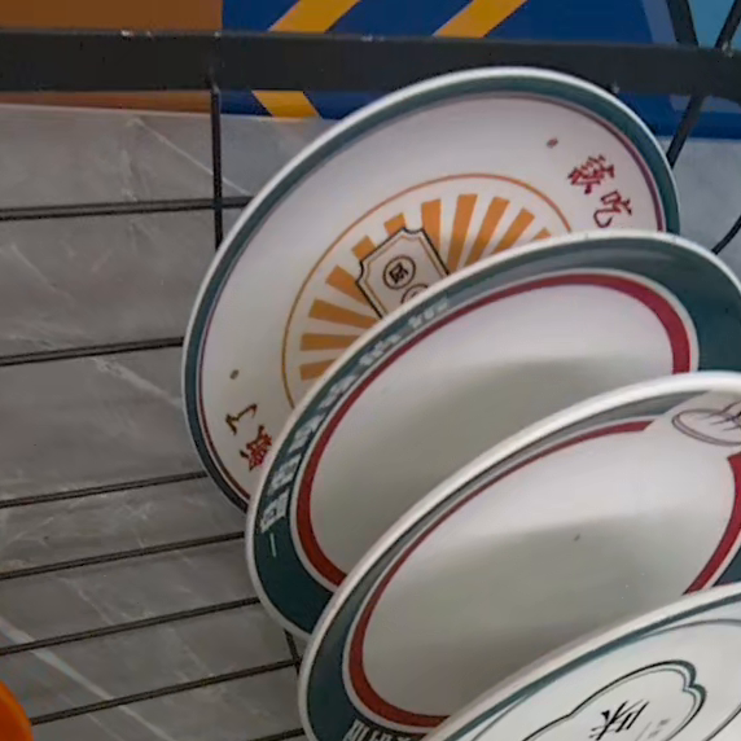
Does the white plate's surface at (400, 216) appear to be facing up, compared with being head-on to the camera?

Nope.

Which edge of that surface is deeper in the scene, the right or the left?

The right edge.

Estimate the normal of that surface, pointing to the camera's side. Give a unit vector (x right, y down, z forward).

x=0.30, y=0.72, z=-0.63

